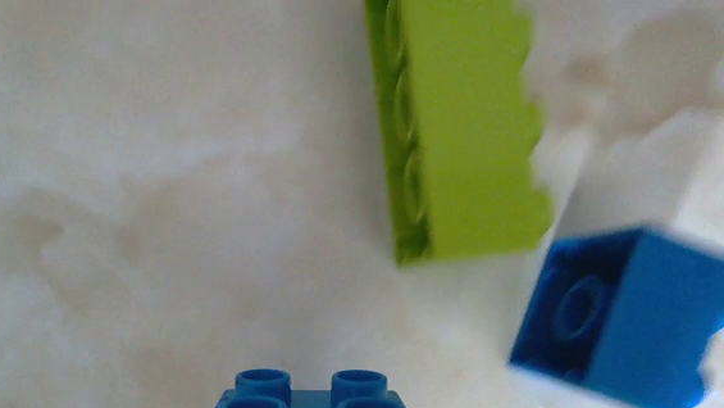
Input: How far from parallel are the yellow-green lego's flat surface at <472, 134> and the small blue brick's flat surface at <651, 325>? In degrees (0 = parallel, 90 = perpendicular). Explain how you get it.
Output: Normal (right, down, forward): x=0.10, y=-0.17, z=-0.98
Other normal: x=0.13, y=-0.18, z=-0.98
Result: 2°
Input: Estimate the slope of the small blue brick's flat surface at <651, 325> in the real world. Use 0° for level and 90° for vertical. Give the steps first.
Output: Normal (right, down, forward): x=0.13, y=-0.18, z=-0.98
Up: x=0.14, y=-0.17, z=-0.97
Result: 1°
